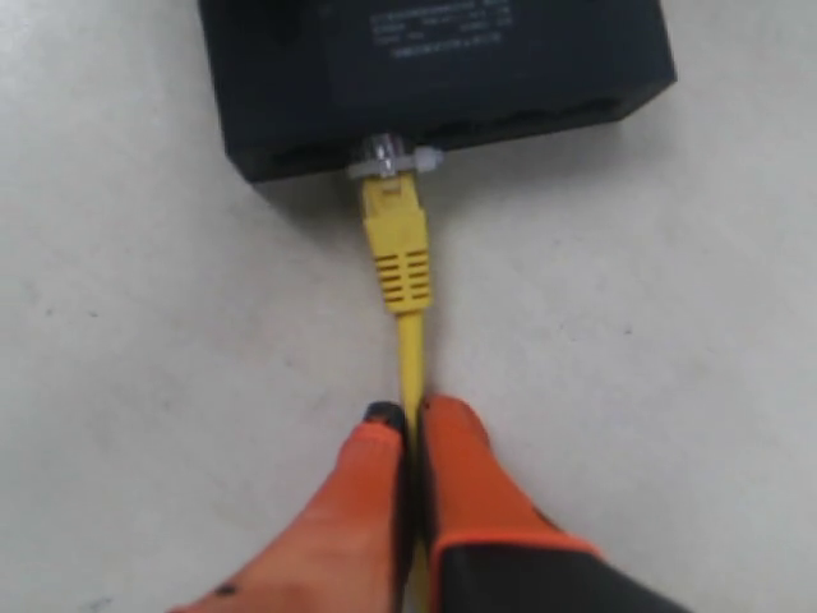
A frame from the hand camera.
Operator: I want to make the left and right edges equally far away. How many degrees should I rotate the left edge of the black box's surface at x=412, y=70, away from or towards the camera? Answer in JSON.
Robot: {"turn": "away", "degrees": 7}
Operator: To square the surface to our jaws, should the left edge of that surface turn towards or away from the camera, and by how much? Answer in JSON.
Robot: {"turn": "away", "degrees": 5}
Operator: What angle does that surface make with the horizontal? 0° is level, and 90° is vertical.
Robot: 3 deg.
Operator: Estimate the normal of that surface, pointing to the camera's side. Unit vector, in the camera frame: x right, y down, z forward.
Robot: (0.12, 0.01, -0.99)
